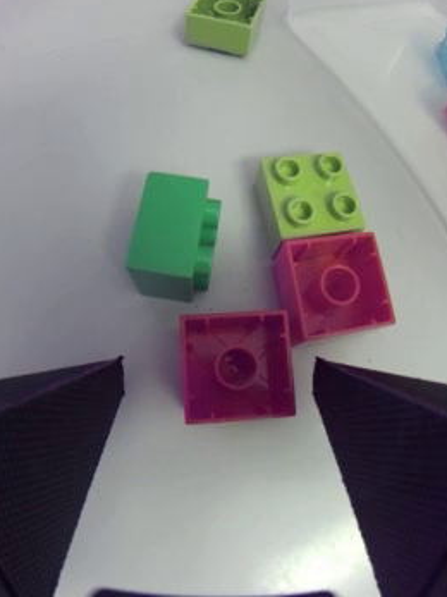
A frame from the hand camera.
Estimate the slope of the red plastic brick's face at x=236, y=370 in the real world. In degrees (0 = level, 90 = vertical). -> 5 degrees.
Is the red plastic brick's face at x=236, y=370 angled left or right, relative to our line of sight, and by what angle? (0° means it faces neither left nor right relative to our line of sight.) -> Right by 3 degrees.
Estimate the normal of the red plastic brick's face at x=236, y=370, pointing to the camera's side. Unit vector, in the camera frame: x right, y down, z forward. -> (0.02, -0.30, -0.95)
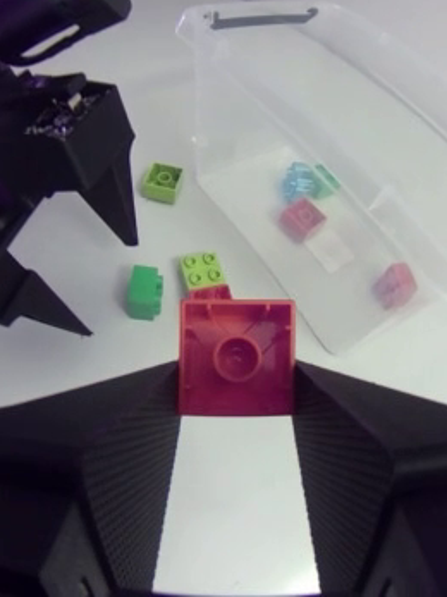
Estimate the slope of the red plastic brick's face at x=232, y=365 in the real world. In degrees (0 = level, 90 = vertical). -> 21 degrees.
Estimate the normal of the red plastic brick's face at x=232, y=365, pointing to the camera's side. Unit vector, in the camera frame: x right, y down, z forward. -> (-0.02, -0.14, -0.99)
